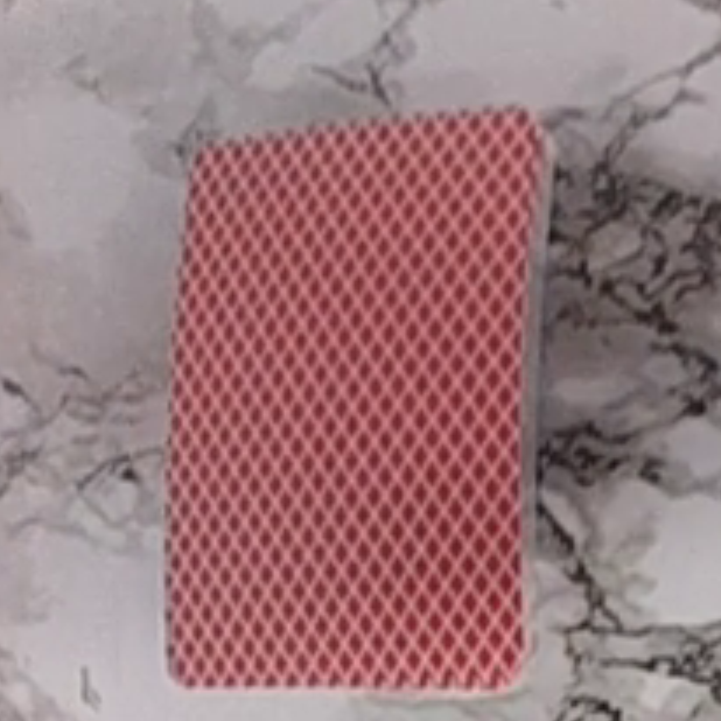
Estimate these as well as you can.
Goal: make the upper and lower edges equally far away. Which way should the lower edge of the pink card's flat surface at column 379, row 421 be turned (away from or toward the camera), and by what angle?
turn it away from the camera by 8 degrees

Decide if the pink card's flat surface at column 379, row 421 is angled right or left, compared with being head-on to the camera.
left

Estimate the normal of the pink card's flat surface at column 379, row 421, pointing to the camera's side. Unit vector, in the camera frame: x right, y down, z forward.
x=-0.41, y=-0.17, z=-0.90

